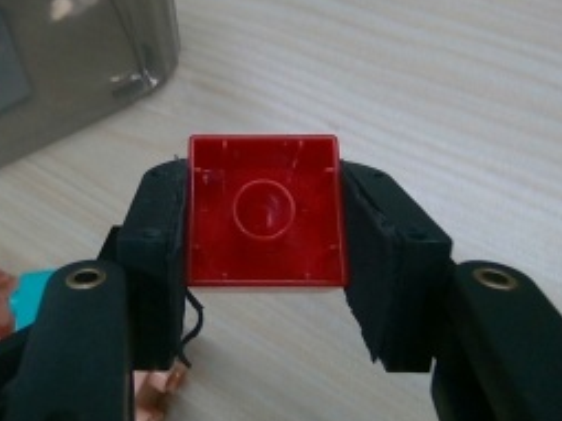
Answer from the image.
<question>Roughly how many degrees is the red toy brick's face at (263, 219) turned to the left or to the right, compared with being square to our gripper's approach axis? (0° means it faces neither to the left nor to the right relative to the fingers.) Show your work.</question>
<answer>Normal (right, down, forward): [0.06, -0.29, -0.95]
Fingers: [-0.12, -0.39, 0.91]
Result: left by 4 deg</answer>
